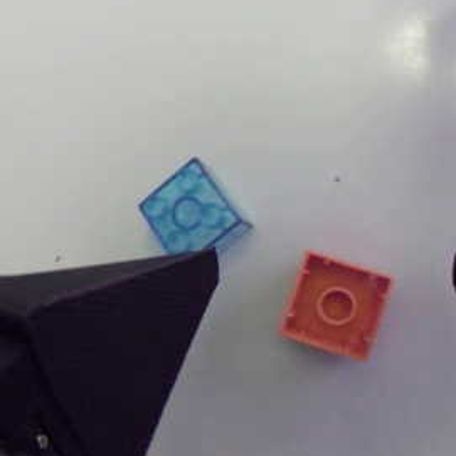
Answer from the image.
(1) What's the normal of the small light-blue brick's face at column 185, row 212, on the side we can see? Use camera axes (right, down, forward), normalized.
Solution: (-0.27, -0.11, -0.96)
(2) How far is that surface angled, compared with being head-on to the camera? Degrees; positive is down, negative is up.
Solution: -9
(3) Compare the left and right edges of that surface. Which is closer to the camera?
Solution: right
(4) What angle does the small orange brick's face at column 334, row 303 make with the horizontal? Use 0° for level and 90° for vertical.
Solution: 5°
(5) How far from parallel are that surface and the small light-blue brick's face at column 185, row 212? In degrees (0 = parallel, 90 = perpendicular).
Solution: 7°
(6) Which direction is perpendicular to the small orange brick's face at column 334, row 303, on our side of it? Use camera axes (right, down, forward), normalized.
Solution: (-0.33, 0.00, -0.94)
